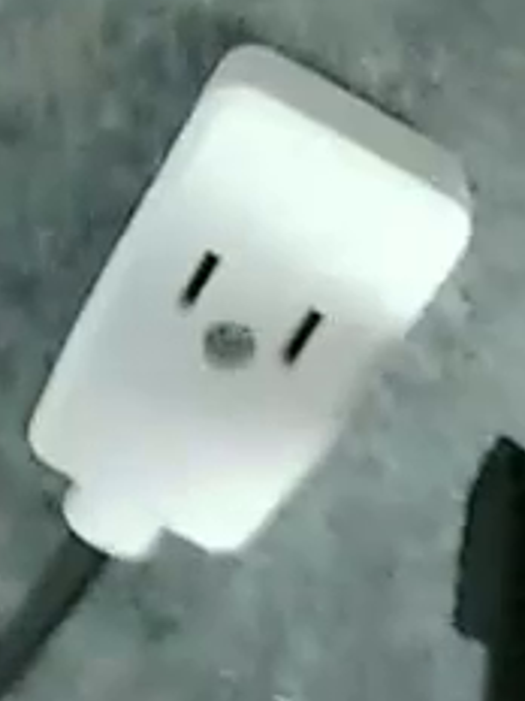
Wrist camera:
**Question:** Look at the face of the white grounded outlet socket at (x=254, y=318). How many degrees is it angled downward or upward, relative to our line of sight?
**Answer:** Downward by 23°

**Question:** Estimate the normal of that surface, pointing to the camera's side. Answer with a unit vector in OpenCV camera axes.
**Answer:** (-0.09, 0.40, -0.91)

